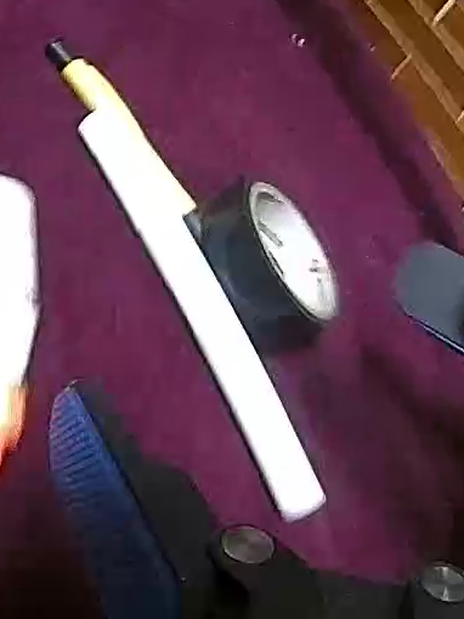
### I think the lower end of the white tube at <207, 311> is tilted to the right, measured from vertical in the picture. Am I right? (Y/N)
Y

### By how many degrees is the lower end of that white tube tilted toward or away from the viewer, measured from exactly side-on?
toward by 7 degrees

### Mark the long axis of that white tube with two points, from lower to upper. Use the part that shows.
<302, 518> and <94, 111>

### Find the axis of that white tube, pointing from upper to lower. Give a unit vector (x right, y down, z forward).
(0.48, 0.87, -0.10)

